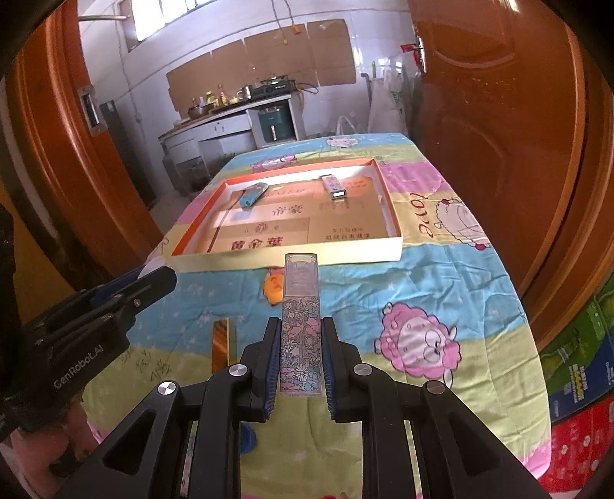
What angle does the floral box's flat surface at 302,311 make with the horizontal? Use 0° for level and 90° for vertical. 13 degrees
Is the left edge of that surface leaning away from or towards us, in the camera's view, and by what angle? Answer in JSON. {"direction": "away", "degrees": 1}
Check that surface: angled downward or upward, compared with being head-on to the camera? up
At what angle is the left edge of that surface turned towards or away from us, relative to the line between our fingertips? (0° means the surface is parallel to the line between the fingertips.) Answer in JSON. {"direction": "away", "degrees": 1}
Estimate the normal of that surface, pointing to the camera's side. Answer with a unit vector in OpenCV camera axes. (0.01, -0.66, -0.75)
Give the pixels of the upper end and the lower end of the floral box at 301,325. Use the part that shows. 300,253 and 302,396
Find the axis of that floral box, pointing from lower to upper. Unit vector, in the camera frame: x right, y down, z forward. (-0.03, -0.76, 0.65)
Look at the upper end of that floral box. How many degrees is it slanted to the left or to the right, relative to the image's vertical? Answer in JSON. {"direction": "left", "degrees": 1}
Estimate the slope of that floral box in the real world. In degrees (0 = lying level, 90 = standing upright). 8 degrees
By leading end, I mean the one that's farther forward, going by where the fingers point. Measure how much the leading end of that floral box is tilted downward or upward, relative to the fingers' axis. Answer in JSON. {"direction": "up", "degrees": 38}
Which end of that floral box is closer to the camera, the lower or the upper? lower
